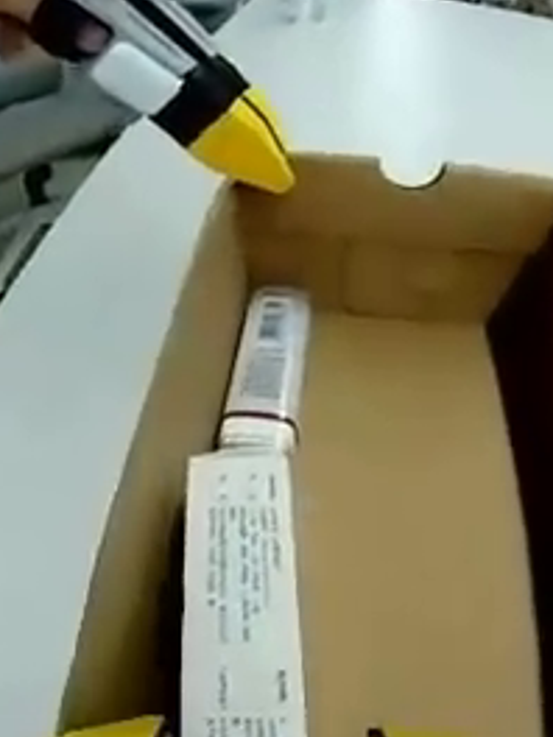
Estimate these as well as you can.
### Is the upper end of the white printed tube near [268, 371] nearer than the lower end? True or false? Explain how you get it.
Ends: upper [286, 288]; lower [250, 453]
Axis, lower to upper (right, down, forward): x=0.15, y=-0.72, z=0.68
Result: false

